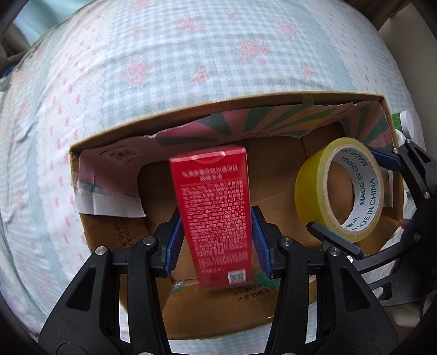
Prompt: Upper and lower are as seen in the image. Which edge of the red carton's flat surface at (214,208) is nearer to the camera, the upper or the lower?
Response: upper

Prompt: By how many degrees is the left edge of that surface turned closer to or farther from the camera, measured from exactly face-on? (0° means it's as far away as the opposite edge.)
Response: 4 deg closer

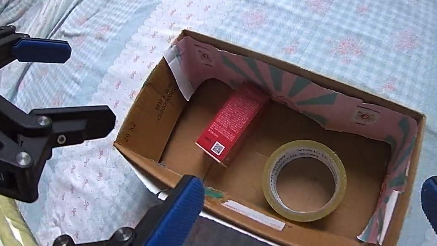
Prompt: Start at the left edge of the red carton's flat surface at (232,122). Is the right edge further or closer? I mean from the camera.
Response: closer

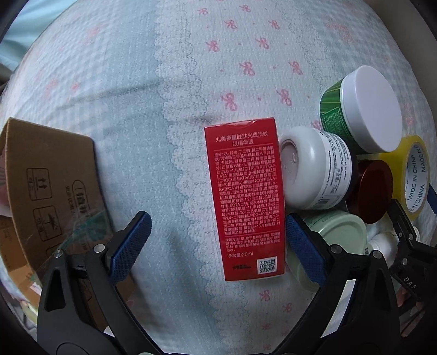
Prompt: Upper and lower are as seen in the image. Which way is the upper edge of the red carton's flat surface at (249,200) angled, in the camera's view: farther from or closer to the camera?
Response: closer

